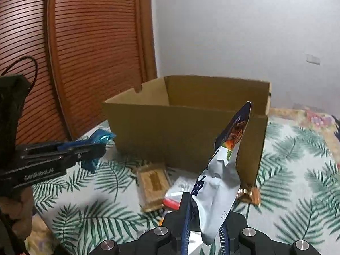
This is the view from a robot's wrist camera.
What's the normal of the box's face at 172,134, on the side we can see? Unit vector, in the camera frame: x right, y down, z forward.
[-0.50, 0.48, -0.72]
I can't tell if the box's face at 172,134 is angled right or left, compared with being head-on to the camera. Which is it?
Left.
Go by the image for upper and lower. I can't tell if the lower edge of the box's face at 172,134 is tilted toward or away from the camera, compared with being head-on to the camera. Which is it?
Away from the camera.
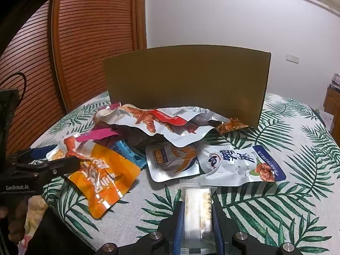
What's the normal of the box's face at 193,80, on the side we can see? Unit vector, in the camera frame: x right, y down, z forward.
[-0.44, 0.52, -0.73]
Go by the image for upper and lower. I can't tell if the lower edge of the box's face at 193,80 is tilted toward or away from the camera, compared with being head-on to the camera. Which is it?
Away from the camera.
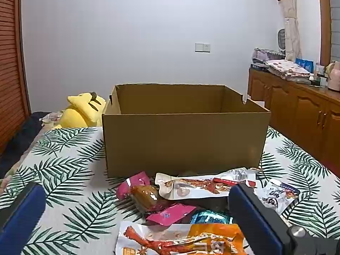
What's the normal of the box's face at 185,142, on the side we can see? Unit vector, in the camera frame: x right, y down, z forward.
[0.16, 0.43, -0.89]
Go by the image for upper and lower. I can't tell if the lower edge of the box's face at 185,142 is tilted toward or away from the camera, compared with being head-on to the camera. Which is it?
Away from the camera.
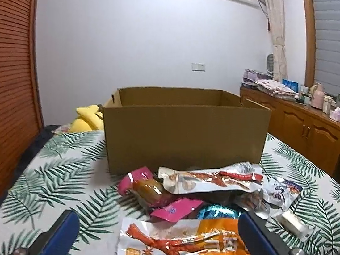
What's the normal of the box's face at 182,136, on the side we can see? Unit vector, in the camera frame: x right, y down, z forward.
[0.17, 0.37, -0.91]
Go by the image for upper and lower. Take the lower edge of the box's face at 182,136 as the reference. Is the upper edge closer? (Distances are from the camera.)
Yep.
